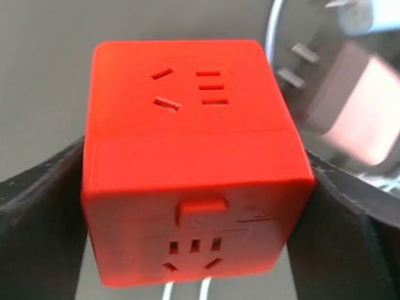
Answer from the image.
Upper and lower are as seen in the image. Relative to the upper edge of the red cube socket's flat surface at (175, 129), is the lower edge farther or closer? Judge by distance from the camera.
closer
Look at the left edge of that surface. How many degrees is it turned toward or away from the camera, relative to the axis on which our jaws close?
4° toward the camera
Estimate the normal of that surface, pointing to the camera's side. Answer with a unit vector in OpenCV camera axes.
(0.09, -0.60, -0.80)
